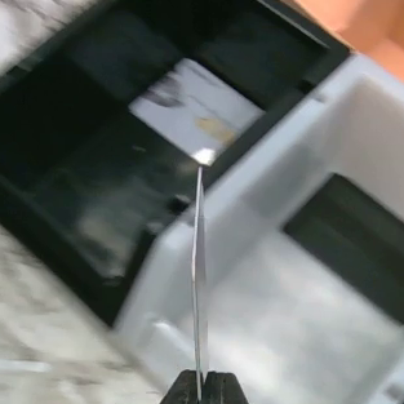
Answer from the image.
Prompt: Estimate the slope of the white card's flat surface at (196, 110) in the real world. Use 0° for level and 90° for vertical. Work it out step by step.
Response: Normal (right, down, forward): [-0.04, -0.47, -0.88]
Up: [-0.04, -0.50, -0.87]
Result: 2 degrees

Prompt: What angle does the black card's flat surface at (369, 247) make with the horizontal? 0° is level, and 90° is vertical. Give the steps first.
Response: Normal (right, down, forward): [-0.06, -0.47, -0.88]
Up: [-0.04, -0.50, -0.87]
Result: 2 degrees

